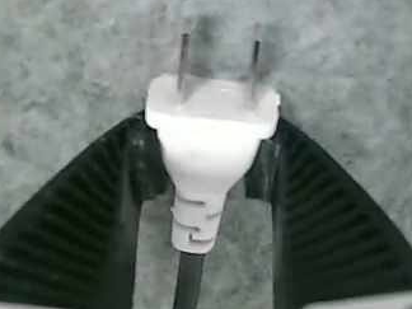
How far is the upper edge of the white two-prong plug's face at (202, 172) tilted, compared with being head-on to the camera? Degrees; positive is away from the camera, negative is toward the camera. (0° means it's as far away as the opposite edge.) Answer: -46
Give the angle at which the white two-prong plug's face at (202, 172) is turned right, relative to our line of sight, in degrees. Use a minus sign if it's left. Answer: -5
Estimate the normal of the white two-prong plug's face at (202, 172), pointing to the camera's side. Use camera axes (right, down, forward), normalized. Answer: [-0.06, 0.70, -0.72]
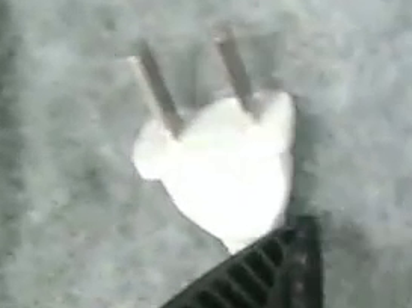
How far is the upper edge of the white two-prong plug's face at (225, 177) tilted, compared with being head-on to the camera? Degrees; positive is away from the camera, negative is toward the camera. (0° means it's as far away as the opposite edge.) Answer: -25
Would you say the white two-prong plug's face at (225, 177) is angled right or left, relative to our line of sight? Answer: Left
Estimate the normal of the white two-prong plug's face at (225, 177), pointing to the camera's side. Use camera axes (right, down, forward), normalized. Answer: [-0.22, 0.39, -0.89]
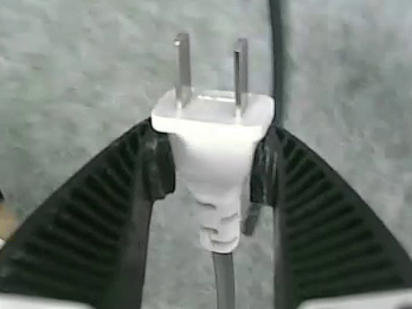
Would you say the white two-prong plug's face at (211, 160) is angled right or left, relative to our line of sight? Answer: Left
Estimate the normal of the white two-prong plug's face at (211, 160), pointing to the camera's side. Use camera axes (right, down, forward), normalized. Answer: [-0.20, 0.53, -0.82]
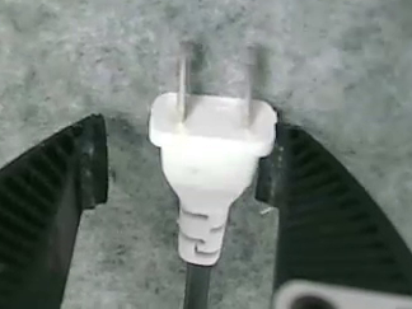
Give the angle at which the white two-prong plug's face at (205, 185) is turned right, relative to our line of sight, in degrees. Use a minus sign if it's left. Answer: -6
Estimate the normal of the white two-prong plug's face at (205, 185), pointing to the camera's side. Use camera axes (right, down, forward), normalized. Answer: [-0.07, 0.69, -0.72]
